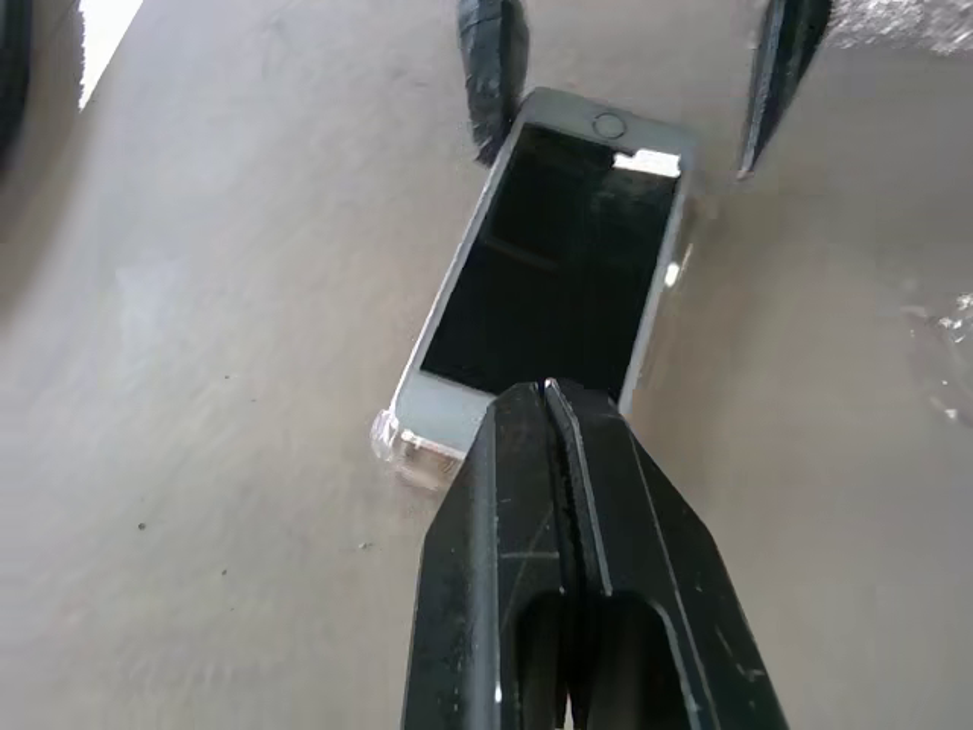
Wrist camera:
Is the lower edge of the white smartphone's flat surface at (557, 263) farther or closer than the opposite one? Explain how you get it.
Normal (right, down, forward): (0.01, -0.39, -0.92)
Result: Closer.

